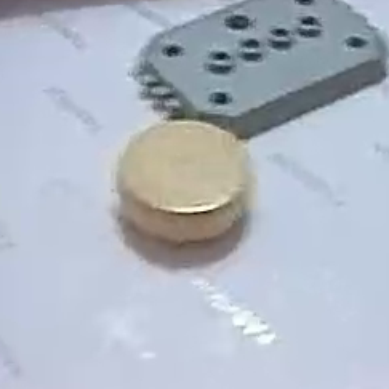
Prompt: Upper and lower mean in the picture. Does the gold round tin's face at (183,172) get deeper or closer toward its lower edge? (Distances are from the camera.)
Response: closer

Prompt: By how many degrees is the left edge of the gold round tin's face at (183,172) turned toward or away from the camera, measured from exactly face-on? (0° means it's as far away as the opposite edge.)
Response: 1 degree away

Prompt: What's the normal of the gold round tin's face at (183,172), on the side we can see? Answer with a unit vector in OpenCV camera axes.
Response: [0.00, -0.66, -0.75]

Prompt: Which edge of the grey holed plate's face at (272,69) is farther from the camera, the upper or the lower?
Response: upper

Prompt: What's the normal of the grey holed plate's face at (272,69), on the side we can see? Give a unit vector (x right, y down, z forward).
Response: [0.00, -0.68, -0.73]

